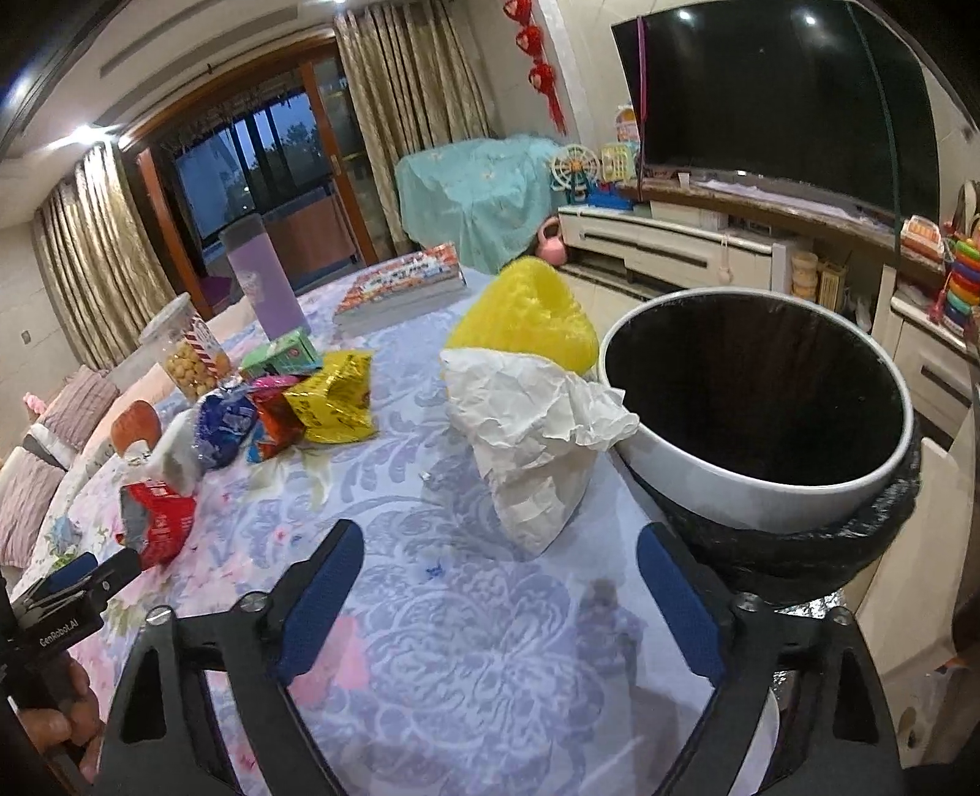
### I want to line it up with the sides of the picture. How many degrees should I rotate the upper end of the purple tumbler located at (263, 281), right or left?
Turn it 25 degrees right.

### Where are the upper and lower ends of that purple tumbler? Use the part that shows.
(238, 220) and (293, 342)

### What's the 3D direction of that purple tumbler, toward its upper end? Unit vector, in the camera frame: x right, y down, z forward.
[-0.24, -0.78, -0.57]

